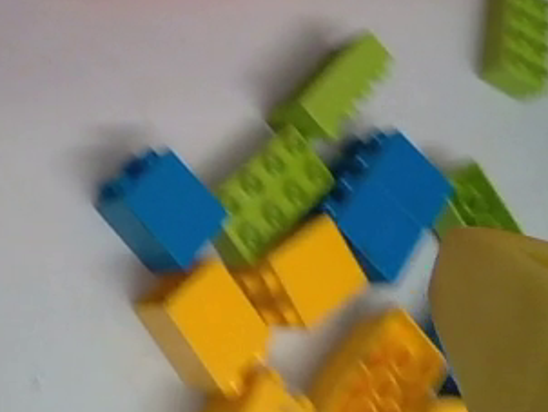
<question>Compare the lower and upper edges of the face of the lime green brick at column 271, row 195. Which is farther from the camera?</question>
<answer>upper</answer>
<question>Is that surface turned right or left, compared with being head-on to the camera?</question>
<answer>right</answer>
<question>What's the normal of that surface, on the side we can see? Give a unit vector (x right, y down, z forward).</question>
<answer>[0.55, -0.15, -0.82]</answer>
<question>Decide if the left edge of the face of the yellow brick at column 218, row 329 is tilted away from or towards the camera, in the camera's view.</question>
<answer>towards</answer>
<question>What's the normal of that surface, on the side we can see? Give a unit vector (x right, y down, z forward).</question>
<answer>[0.53, -0.15, -0.84]</answer>
